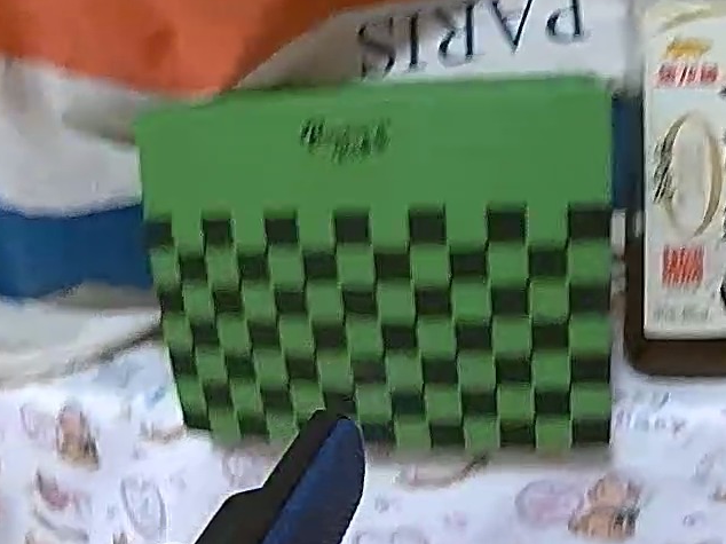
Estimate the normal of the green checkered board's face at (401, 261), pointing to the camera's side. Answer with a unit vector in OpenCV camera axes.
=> [-0.26, 0.30, -0.92]
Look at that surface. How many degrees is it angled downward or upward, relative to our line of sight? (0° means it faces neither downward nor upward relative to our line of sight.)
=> Down by 17 deg.
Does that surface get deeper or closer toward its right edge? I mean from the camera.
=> Closer.
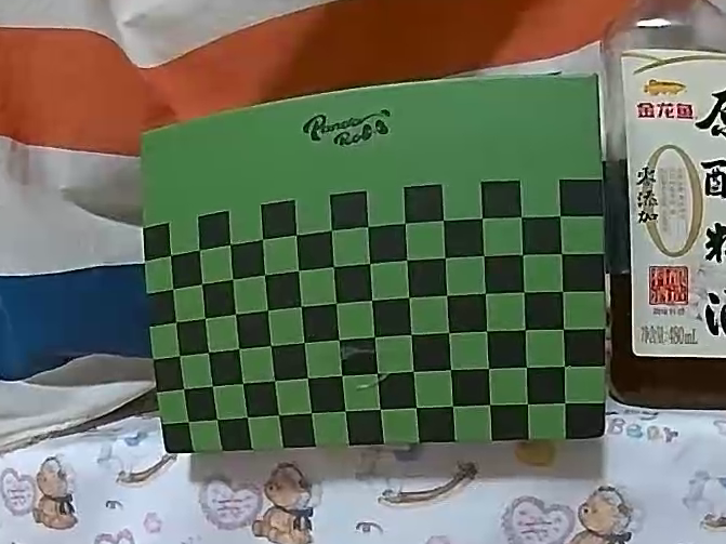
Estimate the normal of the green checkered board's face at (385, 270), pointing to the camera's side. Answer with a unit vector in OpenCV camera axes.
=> [-0.24, 0.01, -0.97]
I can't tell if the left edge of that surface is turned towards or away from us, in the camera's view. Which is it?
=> Away.
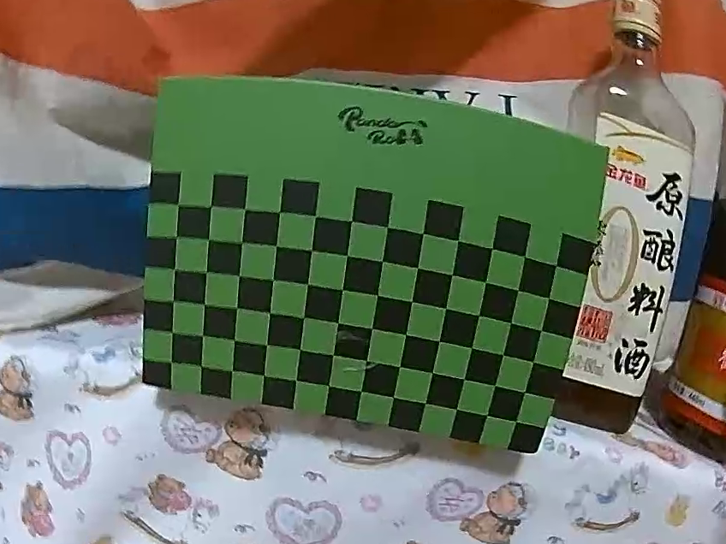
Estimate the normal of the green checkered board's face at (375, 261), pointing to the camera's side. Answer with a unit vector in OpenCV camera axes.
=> [-0.01, 0.14, -0.99]
